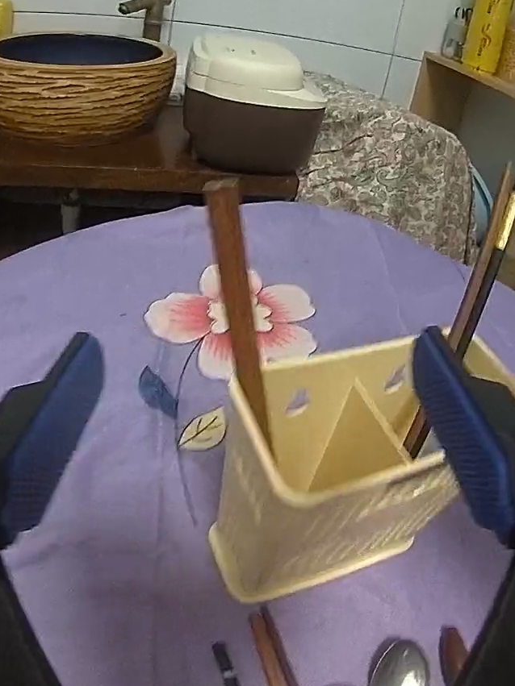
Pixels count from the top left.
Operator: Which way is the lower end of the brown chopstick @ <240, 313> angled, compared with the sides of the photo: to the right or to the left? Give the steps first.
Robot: Ends: lower <265, 448>; upper <217, 178>
Result: Right.
